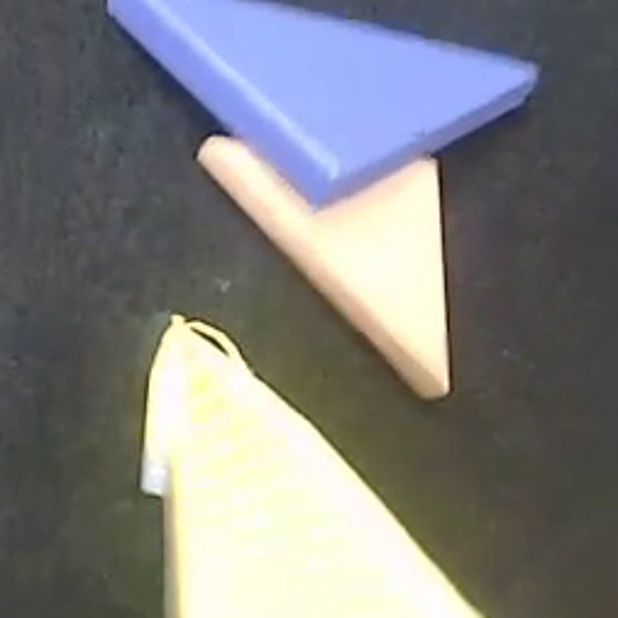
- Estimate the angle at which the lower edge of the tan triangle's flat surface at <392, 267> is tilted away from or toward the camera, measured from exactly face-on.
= toward the camera by 8°
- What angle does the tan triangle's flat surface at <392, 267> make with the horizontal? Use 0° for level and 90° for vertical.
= 6°
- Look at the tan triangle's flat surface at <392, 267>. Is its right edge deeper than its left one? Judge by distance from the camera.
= yes
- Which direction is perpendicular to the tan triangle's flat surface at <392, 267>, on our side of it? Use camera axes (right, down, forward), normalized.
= x=0.41, y=-0.09, z=-0.91
